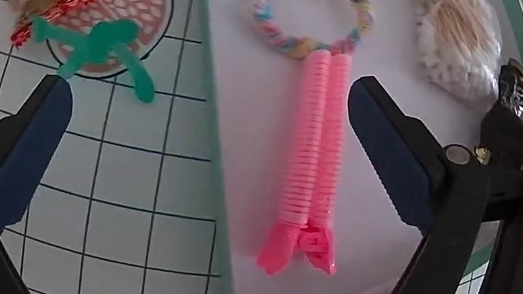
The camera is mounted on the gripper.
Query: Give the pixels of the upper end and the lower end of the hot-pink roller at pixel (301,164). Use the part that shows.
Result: (319,49) and (276,276)
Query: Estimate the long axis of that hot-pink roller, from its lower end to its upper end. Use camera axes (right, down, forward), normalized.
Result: (0.18, -0.98, 0.06)
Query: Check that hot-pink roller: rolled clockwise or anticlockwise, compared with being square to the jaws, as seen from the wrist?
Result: clockwise
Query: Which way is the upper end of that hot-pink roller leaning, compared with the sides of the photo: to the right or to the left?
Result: right
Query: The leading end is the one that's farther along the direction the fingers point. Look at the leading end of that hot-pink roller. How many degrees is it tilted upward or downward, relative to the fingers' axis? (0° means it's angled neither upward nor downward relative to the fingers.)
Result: 46° up
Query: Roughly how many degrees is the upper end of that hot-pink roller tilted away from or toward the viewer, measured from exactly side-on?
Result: 2° away
